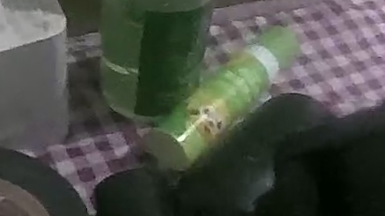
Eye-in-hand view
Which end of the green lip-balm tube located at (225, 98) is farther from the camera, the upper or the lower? Upper
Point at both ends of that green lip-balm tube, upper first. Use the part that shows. (292, 29) and (158, 167)
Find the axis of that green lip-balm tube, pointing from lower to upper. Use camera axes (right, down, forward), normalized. [0.58, -0.58, 0.57]
